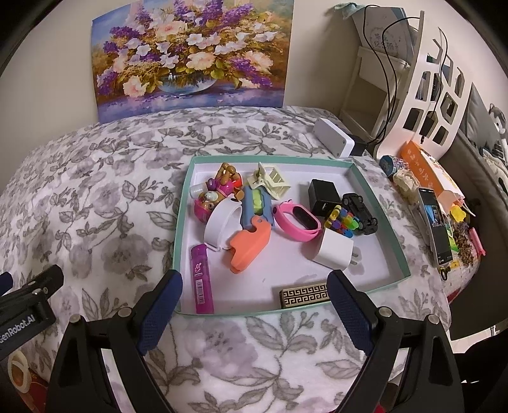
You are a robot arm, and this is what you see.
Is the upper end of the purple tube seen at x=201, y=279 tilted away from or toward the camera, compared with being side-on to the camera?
away
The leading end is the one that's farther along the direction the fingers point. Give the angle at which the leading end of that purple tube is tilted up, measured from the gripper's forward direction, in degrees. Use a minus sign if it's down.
41
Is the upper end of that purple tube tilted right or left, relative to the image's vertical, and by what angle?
7 degrees left
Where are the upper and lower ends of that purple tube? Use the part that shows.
x=197, y=244 and x=206, y=314
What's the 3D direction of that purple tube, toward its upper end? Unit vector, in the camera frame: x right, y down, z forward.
x=-0.23, y=-0.77, z=0.60
